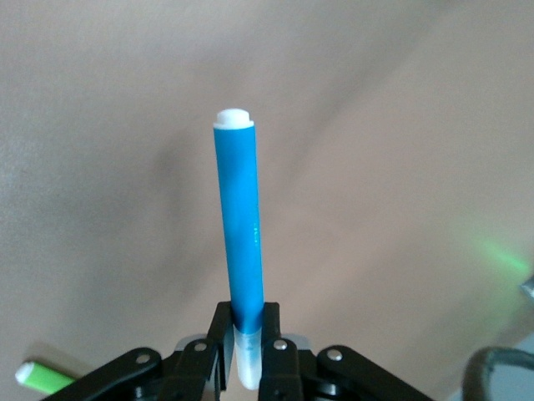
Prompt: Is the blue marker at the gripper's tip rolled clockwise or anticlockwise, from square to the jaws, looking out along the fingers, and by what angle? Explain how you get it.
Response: Ends: lower (251, 389); upper (234, 108)
Axis, upper to lower (right, down, forward): (0.02, 0.92, 0.40)
Fingers: (0.00, -0.11, 0.99)
Result: 1 degree anticlockwise

